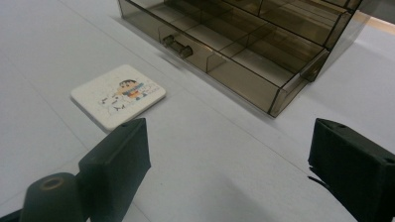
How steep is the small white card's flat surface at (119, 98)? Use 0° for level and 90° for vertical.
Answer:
2 degrees
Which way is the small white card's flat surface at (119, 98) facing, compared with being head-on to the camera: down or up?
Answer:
up
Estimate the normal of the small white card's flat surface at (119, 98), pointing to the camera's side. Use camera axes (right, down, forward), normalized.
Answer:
[0.01, -0.67, -0.74]
